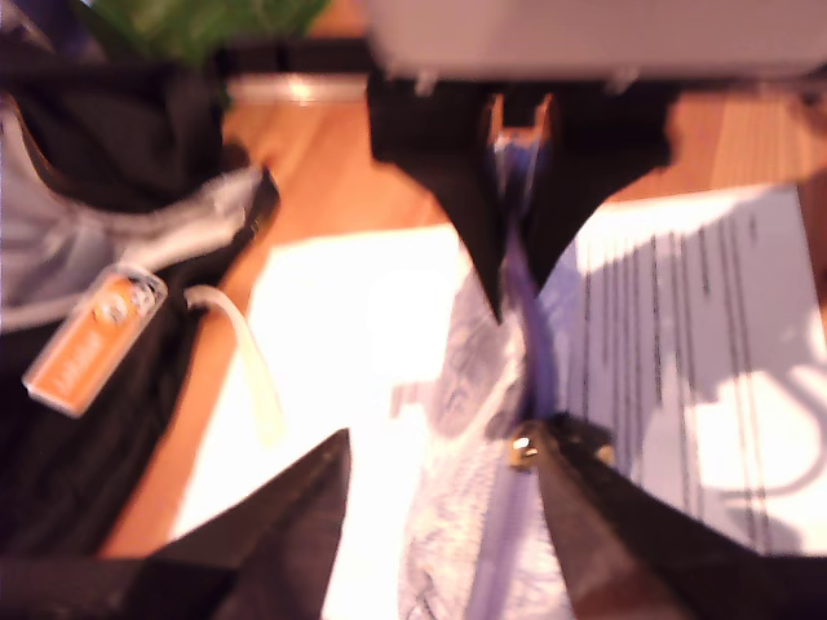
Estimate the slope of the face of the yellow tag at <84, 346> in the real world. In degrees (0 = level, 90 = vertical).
49 degrees
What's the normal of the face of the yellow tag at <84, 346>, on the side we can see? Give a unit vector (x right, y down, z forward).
(0.37, -0.17, -0.91)
